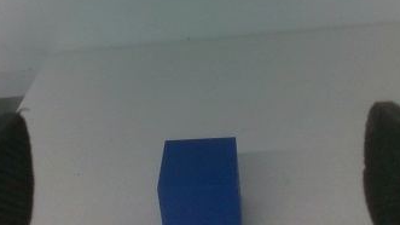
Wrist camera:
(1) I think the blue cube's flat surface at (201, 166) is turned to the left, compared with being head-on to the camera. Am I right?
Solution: yes
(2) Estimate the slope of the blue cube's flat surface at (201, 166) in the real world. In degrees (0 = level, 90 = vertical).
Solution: 2 degrees
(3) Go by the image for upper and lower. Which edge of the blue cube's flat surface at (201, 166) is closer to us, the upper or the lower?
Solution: lower
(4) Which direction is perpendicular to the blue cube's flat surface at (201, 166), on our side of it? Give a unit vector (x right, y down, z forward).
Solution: (-0.11, -0.82, -0.56)
